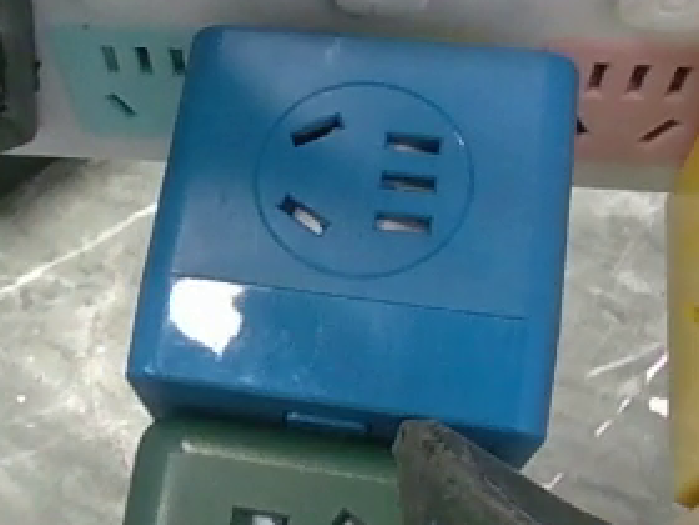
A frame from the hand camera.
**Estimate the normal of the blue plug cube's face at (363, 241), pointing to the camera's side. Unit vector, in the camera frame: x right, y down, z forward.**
[0.02, -0.39, -0.92]

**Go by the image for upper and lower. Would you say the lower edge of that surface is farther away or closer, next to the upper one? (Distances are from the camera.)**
closer

